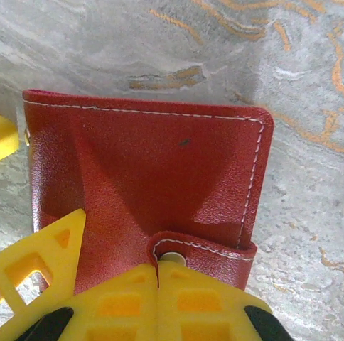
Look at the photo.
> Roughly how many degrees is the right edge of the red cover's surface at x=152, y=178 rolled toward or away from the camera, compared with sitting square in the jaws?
13 degrees toward the camera
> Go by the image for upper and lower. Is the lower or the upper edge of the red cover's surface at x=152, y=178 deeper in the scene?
The lower edge
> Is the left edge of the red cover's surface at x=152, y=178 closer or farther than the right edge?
Farther
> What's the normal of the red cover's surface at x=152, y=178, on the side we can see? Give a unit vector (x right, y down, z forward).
x=-0.16, y=0.33, z=-0.93
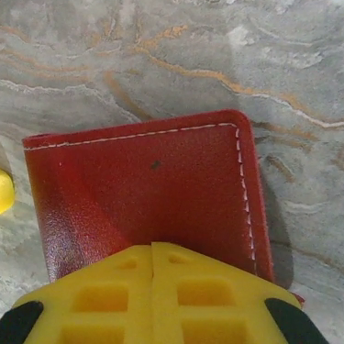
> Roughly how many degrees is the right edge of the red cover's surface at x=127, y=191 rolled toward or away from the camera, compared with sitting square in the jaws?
30 degrees toward the camera
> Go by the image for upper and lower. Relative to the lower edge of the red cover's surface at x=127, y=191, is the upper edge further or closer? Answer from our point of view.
Closer
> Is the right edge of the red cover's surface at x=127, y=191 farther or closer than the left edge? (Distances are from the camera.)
Closer
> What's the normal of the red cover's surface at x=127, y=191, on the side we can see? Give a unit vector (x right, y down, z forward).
x=-0.45, y=0.23, z=-0.86
